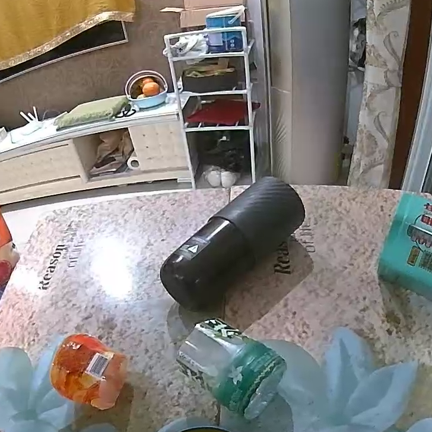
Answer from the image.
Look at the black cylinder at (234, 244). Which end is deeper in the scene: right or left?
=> the right end
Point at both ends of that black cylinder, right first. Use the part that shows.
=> (296, 191) and (173, 299)
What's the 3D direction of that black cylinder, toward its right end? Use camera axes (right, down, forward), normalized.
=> (0.68, -0.57, 0.45)
